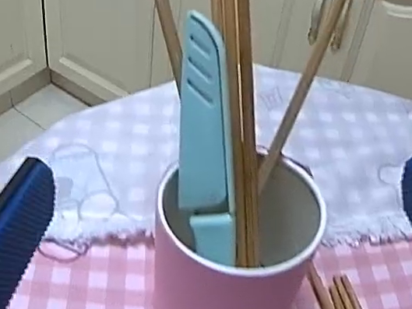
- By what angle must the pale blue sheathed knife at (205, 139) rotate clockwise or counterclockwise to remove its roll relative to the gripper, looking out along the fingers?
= Turn it clockwise by 2 degrees
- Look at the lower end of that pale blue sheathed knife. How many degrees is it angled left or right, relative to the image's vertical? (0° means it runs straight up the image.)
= Right by 2 degrees
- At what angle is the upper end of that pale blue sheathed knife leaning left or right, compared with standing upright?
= Left by 10 degrees
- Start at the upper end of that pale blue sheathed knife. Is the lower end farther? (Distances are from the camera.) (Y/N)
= Y
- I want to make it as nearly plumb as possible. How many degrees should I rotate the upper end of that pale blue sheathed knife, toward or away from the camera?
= Turn it toward the camera by 28 degrees
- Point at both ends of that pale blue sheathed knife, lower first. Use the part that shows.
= (209, 268) and (201, 10)
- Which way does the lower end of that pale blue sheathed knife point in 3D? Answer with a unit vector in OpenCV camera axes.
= (0.03, 0.96, 0.29)
